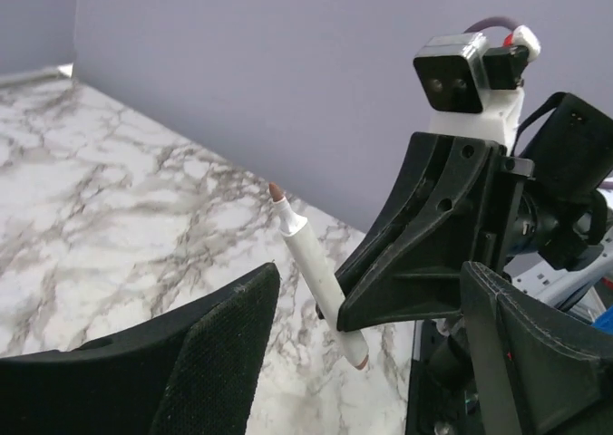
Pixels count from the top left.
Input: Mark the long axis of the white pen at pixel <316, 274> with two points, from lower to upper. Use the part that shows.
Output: <361, 369> and <273, 181>
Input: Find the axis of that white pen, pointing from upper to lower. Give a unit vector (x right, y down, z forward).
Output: (0.35, 0.82, 0.45)
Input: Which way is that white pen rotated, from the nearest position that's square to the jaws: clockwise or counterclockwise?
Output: CCW
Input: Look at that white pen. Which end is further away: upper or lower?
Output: Lower
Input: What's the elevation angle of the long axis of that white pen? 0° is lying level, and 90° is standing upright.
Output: 47°
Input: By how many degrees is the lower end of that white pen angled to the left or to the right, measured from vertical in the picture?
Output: Right by 25°
